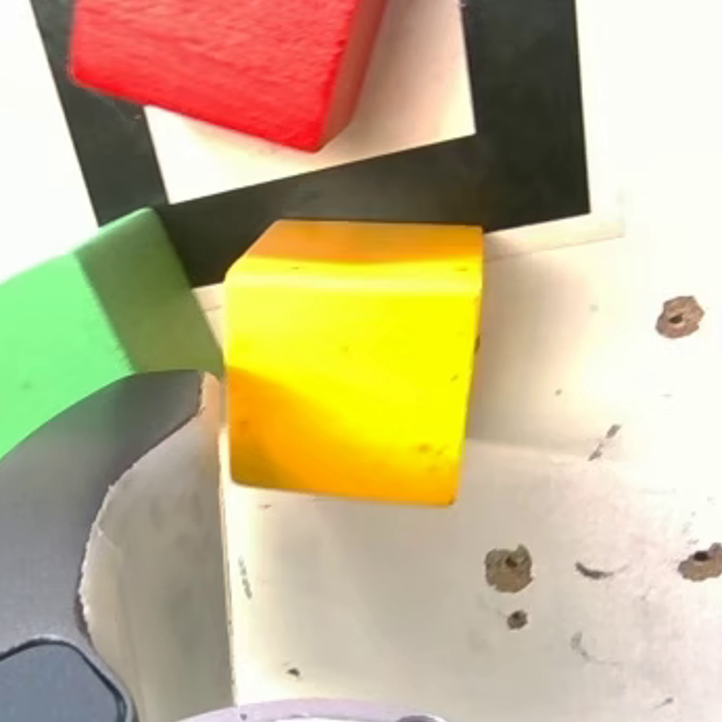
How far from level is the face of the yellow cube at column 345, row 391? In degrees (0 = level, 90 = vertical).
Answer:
1°
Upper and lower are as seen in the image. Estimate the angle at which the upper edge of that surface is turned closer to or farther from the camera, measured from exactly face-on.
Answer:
22° closer to the camera
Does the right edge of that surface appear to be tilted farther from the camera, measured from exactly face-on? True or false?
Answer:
false
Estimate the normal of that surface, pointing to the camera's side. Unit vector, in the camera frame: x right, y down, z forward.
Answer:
(-0.12, 0.34, -0.93)
